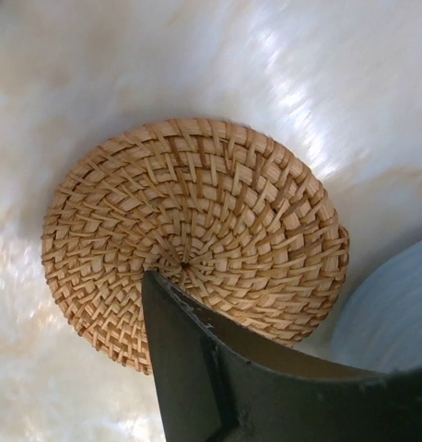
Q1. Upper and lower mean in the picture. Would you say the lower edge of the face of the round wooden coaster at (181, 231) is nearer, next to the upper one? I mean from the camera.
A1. No.

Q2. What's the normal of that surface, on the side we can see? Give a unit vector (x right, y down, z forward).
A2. (0.04, 0.34, -0.94)

